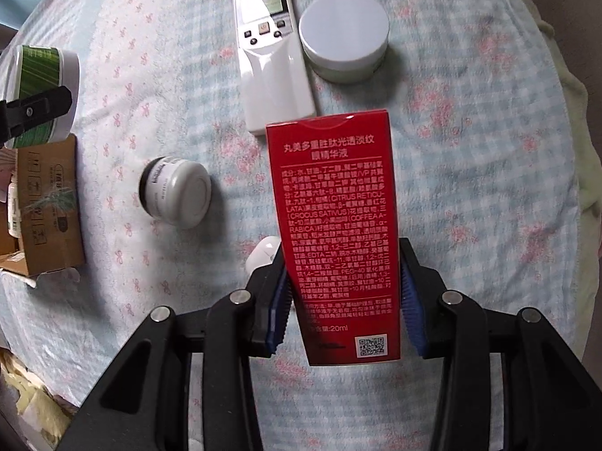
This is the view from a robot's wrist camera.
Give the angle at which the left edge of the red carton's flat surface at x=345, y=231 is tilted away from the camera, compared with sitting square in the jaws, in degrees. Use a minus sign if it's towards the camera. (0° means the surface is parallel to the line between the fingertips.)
2
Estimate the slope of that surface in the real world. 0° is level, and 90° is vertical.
9 deg
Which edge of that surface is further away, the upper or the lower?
the lower edge
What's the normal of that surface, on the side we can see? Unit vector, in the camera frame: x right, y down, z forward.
(-0.18, 0.28, -0.94)
